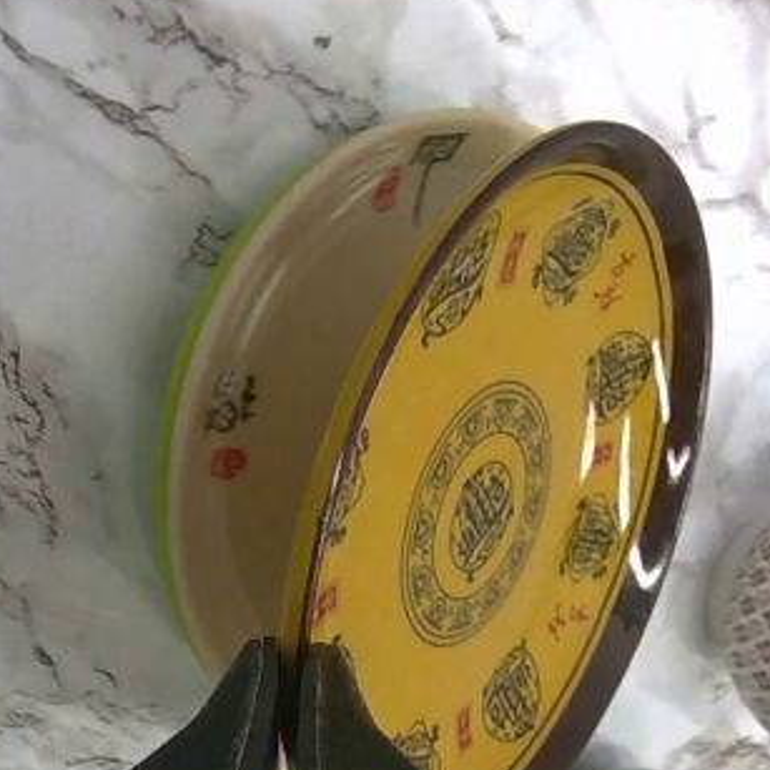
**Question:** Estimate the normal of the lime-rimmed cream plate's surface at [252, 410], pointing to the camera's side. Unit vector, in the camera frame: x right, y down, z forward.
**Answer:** [0.56, 0.16, -0.81]

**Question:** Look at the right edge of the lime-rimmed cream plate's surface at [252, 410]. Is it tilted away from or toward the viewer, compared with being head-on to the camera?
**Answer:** away

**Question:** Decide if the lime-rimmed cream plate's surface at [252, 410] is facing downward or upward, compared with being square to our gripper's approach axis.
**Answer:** up

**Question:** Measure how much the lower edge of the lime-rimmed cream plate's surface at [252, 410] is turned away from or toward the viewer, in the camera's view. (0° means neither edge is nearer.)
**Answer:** 11 deg away

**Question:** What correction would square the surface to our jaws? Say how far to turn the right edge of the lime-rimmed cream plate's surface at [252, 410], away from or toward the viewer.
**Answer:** turn it 32 deg toward the viewer

